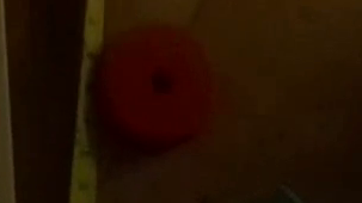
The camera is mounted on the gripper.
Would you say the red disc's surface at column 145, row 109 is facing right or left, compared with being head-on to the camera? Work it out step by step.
Normal (right, down, forward): (0.21, -0.28, -0.94)
Result: right

